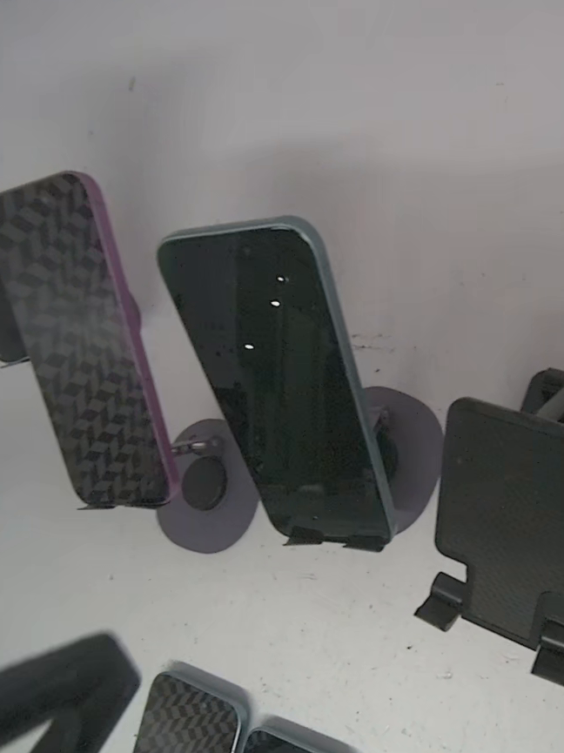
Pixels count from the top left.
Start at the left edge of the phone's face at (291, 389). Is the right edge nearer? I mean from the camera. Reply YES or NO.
YES
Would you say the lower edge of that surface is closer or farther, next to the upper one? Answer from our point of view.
Farther
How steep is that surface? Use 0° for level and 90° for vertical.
53 degrees
